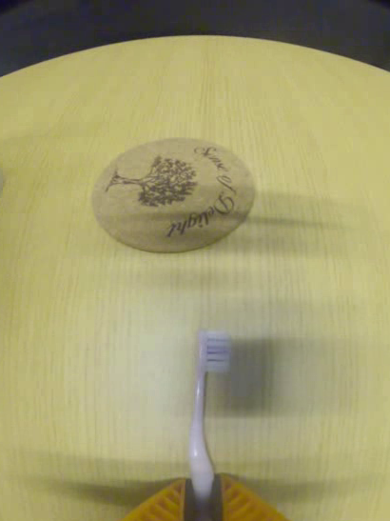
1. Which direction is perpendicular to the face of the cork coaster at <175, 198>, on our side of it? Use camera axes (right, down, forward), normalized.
x=0.04, y=-0.35, z=-0.93
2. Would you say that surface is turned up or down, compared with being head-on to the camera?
Up
